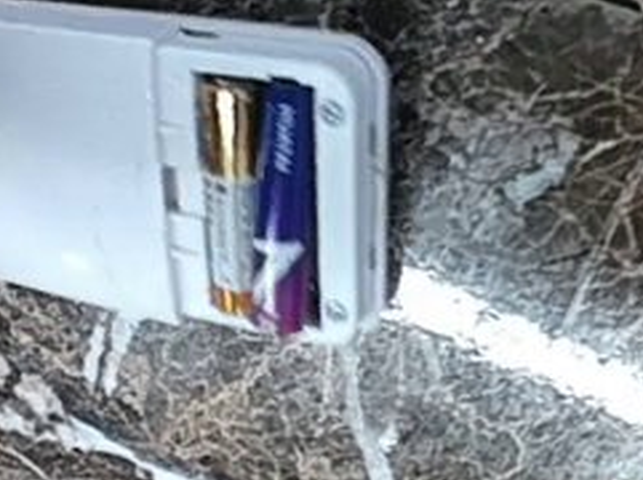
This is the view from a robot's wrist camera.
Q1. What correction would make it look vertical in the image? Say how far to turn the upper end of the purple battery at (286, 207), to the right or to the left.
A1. turn it 2° to the left

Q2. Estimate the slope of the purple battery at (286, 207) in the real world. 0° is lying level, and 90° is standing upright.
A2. 7°

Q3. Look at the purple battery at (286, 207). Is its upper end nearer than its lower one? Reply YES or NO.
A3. YES

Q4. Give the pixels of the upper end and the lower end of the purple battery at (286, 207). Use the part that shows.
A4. (292, 82) and (283, 332)

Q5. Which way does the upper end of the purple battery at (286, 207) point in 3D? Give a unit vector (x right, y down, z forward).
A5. x=0.05, y=-0.89, z=-0.45

